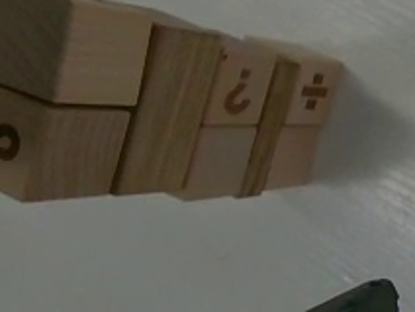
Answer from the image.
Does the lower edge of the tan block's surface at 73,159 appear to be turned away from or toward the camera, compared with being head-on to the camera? away
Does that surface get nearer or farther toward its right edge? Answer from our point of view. farther
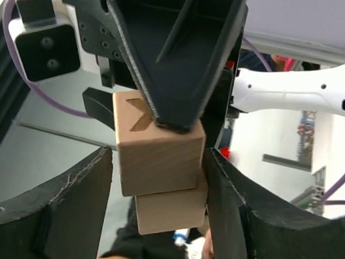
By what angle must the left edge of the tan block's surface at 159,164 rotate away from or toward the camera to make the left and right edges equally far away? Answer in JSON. {"turn": "away", "degrees": 7}
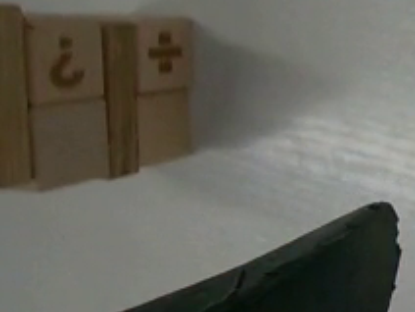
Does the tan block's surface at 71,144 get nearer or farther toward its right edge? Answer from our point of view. farther
